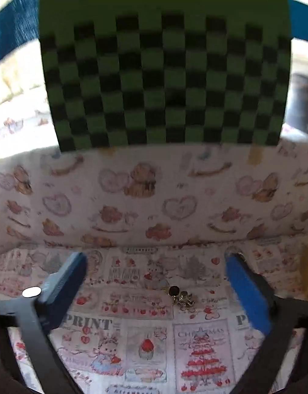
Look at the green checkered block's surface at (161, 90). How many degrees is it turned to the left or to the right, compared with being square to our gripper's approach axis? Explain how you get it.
Normal (right, down, forward): [0.02, 0.64, -0.77]
Fingers: [-0.01, -0.24, 0.97]
Result: right by 1 degree
